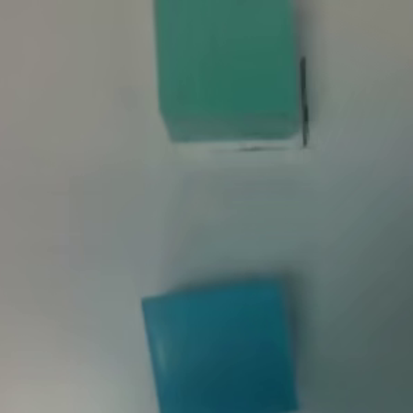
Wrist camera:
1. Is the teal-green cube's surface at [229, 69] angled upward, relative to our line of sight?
Yes.
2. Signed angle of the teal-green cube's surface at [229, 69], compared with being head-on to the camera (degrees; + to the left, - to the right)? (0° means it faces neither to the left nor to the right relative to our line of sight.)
0
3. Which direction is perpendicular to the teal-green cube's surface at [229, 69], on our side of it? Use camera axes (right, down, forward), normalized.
x=-0.03, y=-0.19, z=-0.98
